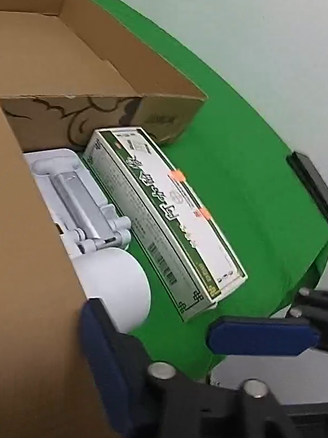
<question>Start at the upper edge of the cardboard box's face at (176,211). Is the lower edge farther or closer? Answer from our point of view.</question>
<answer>Closer</answer>
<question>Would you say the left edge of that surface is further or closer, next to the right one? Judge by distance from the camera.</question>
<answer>Closer</answer>
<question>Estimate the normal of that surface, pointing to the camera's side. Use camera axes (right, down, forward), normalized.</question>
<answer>[0.53, -0.57, -0.63]</answer>
